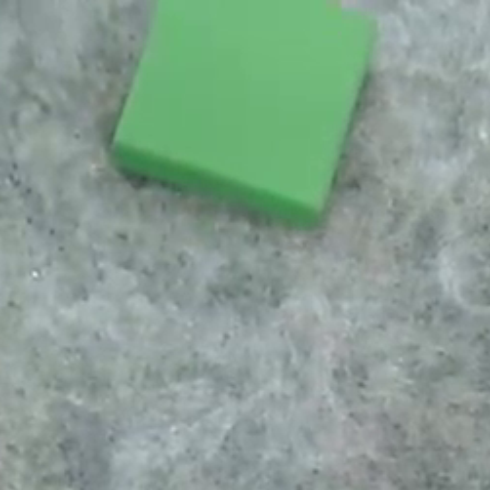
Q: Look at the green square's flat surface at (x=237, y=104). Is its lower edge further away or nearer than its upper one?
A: nearer
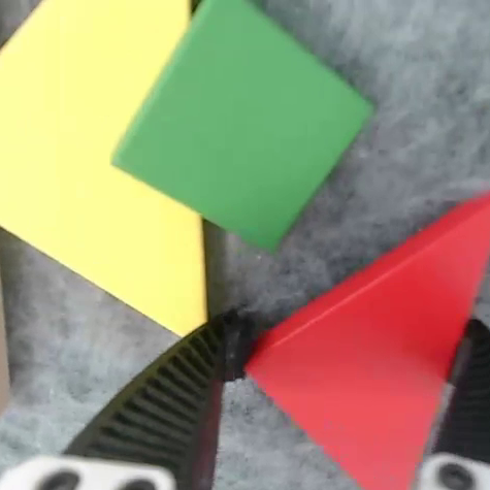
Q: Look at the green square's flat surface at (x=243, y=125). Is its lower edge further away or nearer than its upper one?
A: further away
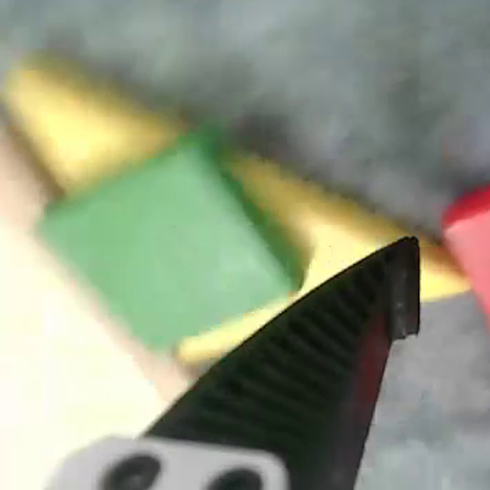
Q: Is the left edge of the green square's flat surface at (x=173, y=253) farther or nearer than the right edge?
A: farther
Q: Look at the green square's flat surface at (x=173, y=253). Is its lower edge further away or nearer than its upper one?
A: further away
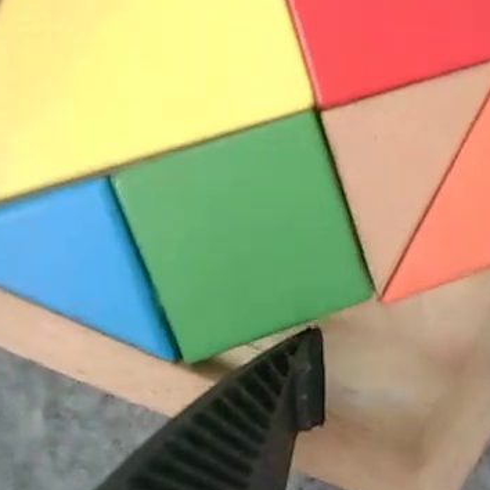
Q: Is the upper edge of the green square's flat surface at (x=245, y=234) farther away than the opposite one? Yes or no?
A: no
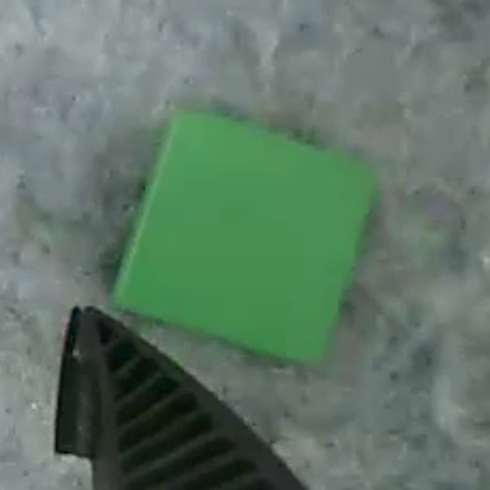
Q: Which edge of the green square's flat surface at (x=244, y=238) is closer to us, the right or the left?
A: the left edge
